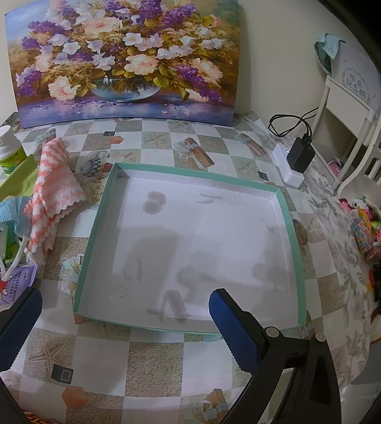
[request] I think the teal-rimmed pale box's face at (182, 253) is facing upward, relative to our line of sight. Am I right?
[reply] yes
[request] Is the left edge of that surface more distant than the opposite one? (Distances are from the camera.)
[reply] no
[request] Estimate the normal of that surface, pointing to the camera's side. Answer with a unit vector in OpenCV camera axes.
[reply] x=0.21, y=-0.59, z=-0.78
